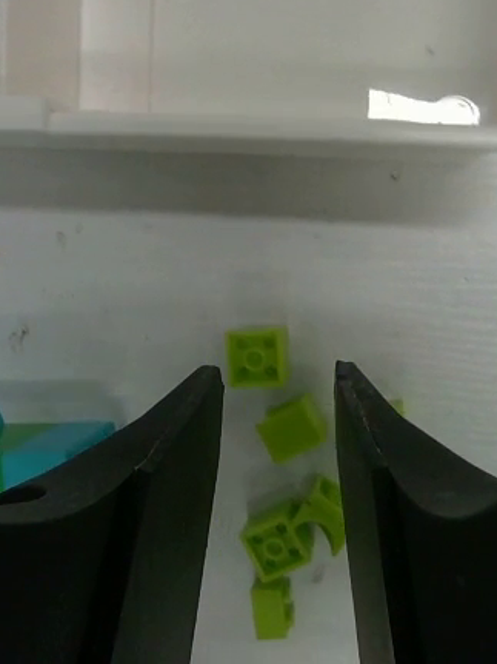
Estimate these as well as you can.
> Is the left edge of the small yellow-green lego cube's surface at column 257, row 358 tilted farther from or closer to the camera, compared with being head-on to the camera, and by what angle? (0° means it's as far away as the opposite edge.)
farther by 10°
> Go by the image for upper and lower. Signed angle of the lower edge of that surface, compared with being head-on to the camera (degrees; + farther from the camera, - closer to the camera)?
7
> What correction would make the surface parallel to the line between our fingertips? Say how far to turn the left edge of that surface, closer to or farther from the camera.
turn it closer to the camera by 6°
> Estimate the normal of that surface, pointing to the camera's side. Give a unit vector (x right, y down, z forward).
(-0.18, 0.07, -0.98)
